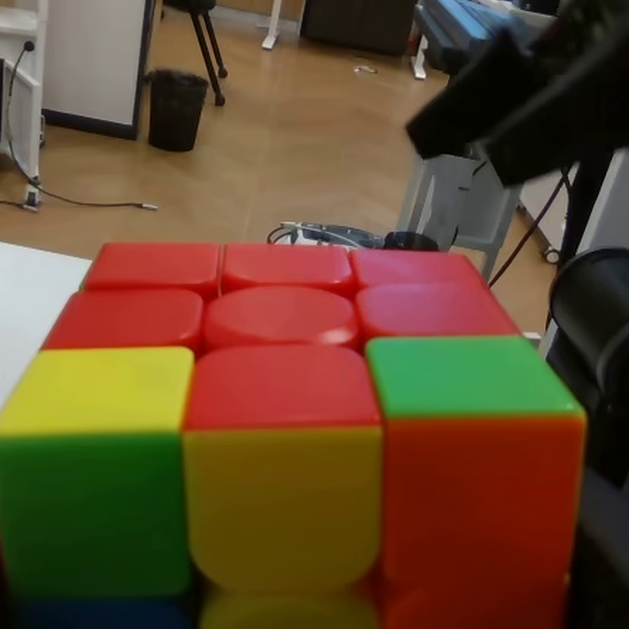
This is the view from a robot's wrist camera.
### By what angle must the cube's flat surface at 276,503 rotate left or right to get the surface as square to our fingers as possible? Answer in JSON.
{"turn": "left", "degrees": 1}

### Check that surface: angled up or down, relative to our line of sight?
down

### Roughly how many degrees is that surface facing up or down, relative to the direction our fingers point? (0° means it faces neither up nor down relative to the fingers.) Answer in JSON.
{"direction": "up", "degrees": 2}

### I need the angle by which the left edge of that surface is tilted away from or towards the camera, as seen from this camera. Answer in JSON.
{"direction": "towards", "degrees": 3}

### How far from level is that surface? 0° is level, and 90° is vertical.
83°

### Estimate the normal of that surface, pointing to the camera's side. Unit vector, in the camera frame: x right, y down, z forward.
x=0.08, y=0.39, z=-0.92

